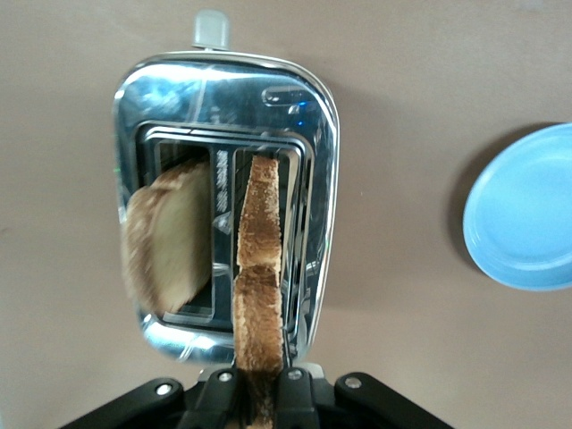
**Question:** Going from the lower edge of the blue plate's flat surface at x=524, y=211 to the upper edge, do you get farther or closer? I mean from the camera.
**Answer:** closer

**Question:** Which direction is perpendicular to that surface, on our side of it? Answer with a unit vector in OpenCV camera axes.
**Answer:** (-0.08, 0.37, -0.92)

